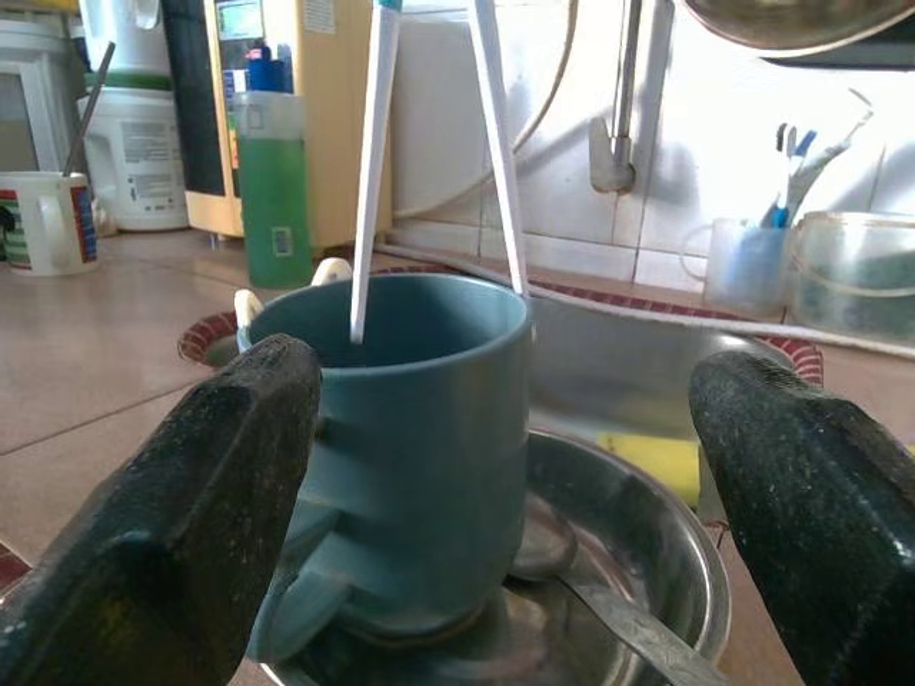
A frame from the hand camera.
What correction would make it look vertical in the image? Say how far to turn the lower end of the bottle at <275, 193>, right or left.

turn it left by 3 degrees

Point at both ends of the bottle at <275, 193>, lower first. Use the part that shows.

<280, 288> and <269, 91>

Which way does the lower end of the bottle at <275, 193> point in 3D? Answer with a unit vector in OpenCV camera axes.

x=-0.04, y=0.94, z=0.33

